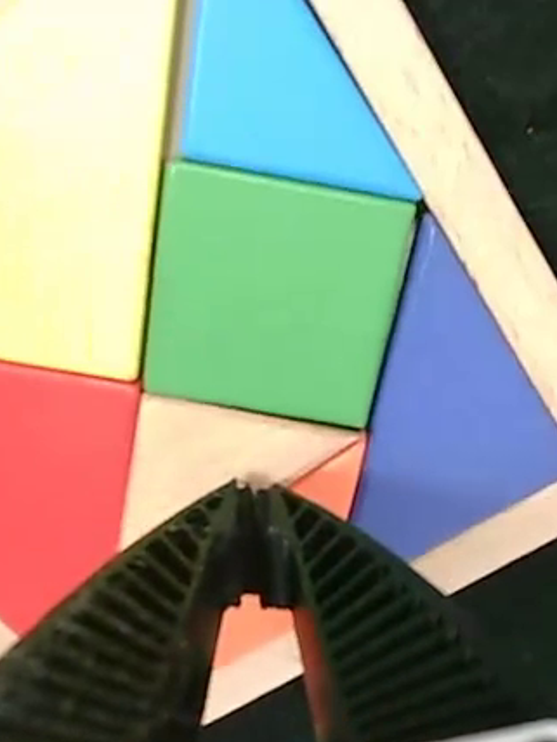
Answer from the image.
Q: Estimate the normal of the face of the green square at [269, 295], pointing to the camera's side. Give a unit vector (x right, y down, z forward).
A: (-0.06, 0.33, -0.94)
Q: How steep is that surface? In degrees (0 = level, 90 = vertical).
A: 4 deg.
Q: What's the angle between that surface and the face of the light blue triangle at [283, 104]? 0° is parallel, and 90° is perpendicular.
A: 2 deg.
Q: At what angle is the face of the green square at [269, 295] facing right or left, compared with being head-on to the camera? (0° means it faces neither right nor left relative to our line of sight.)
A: 4 deg left.
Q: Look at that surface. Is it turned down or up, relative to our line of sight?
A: Down.
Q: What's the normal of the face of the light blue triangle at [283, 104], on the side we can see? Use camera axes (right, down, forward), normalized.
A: (-0.05, 0.31, -0.95)
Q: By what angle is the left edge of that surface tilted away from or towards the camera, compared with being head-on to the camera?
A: 3 deg away.
